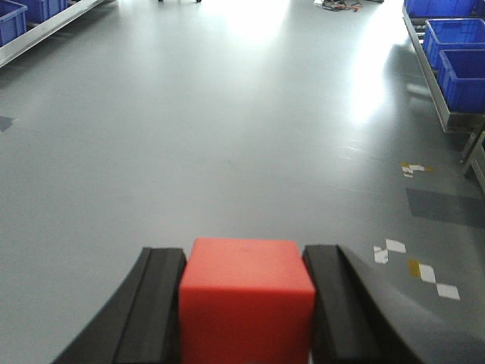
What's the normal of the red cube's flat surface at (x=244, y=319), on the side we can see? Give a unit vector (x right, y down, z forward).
x=0.03, y=0.30, z=-0.95

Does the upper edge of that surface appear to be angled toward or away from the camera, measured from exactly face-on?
toward the camera

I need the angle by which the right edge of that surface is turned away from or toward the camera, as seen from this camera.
2 degrees away from the camera

